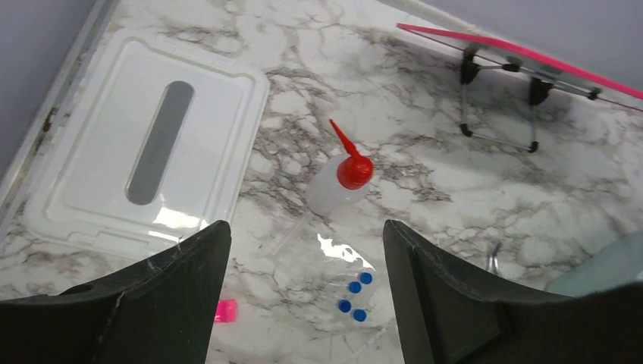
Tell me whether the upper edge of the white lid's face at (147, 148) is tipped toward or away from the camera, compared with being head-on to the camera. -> Away
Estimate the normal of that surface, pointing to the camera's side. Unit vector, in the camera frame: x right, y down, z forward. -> (0.25, -0.25, -0.93)
